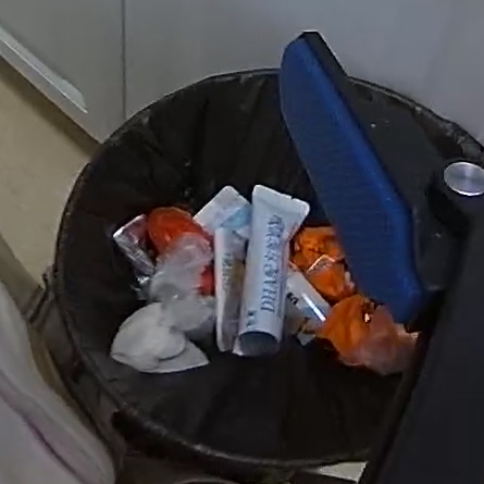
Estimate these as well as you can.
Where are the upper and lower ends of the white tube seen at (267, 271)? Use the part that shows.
(278, 186) and (254, 356)
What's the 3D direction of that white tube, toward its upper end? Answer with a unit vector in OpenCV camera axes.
[0.10, -0.73, 0.67]
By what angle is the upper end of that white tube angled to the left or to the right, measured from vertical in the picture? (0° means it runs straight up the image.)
8 deg right
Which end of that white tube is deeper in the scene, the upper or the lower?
Upper
